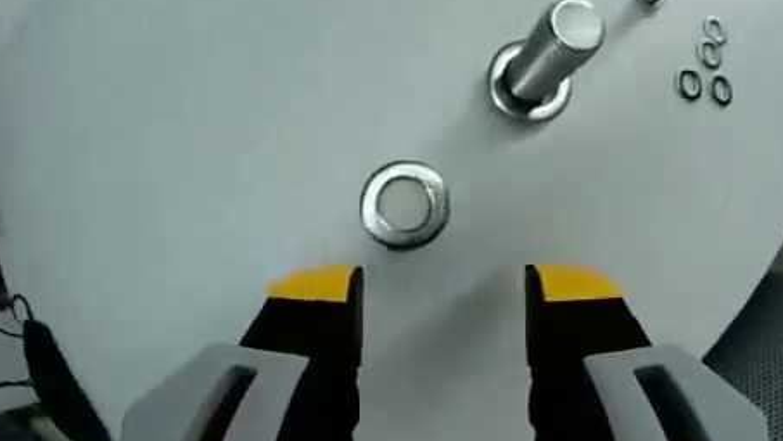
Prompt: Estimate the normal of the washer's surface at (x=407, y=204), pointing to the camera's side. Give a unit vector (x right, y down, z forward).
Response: (-0.09, 0.07, -0.99)

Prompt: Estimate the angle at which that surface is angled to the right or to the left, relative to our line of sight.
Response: to the left by 3 degrees

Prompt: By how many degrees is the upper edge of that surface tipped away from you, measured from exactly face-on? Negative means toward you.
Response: -2

